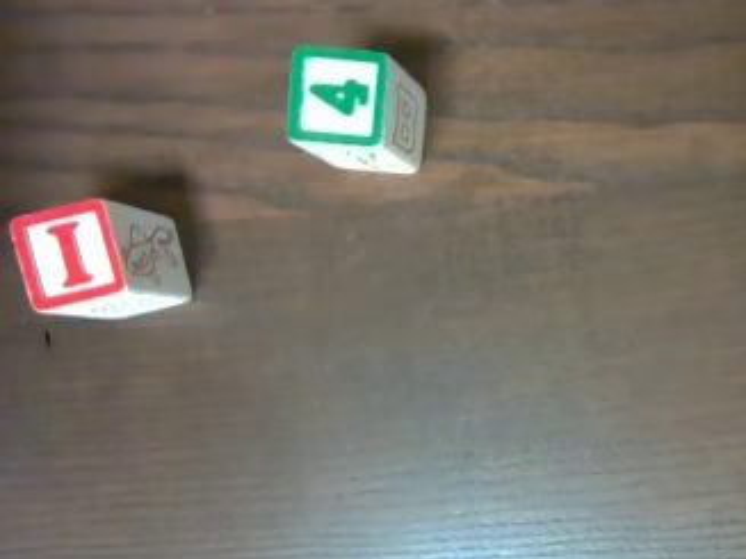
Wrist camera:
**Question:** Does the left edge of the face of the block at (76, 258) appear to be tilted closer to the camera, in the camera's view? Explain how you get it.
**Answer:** Normal (right, down, forward): x=-0.43, y=-0.10, z=-0.90
Result: No

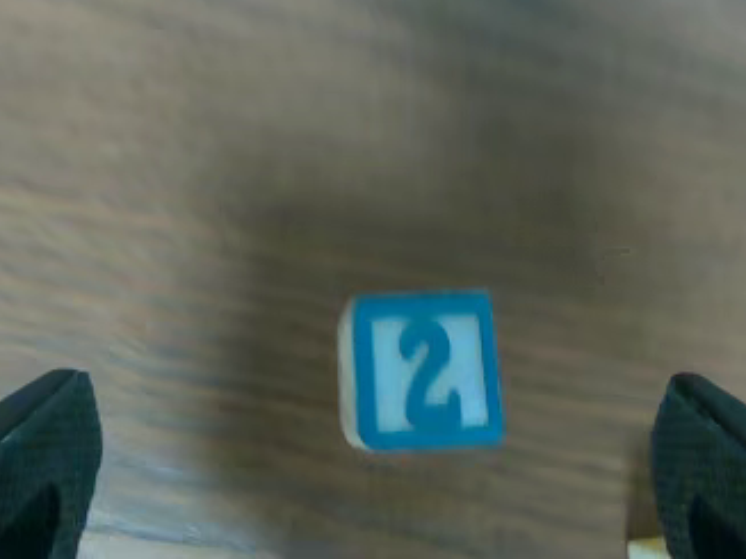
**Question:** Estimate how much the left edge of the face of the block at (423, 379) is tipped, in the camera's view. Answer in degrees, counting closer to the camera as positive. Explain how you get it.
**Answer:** Normal (right, down, forward): x=0.12, y=-0.16, z=-0.98
Result: 10

